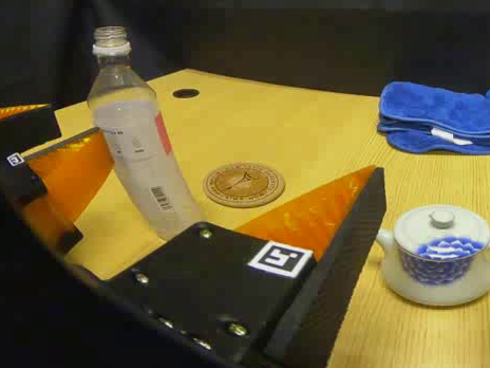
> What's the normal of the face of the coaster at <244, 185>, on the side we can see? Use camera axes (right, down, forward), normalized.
x=-0.15, y=-0.81, z=-0.57
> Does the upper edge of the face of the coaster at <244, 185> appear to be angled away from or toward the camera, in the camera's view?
Away.
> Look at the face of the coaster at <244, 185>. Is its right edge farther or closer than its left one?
Closer.
